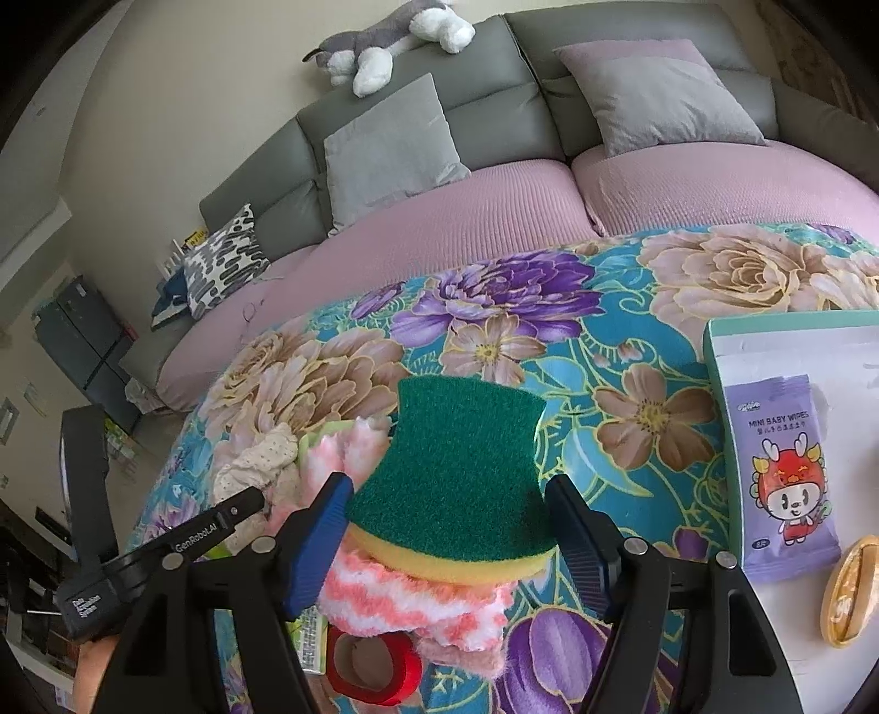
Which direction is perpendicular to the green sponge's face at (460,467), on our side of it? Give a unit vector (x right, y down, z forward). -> x=0.03, y=-0.85, z=-0.52
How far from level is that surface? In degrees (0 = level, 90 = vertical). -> 28°
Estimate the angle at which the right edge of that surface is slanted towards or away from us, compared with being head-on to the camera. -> 5° away from us
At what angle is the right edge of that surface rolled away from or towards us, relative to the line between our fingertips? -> 2° away from us
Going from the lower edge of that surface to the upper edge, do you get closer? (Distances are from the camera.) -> Nope
